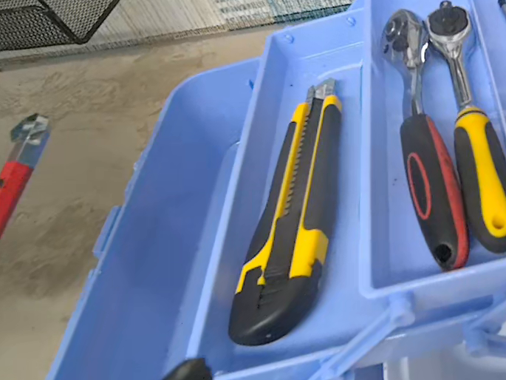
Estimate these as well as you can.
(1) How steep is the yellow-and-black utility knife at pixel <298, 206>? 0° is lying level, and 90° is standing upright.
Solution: 2 degrees.
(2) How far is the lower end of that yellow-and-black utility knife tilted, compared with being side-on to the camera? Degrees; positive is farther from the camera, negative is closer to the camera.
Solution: -40
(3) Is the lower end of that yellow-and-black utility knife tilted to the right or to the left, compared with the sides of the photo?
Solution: Left.
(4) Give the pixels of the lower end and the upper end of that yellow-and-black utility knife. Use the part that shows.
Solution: <266, 349> and <328, 79>
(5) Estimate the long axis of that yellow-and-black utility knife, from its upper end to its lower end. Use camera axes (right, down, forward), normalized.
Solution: x=-0.22, y=0.76, z=-0.61
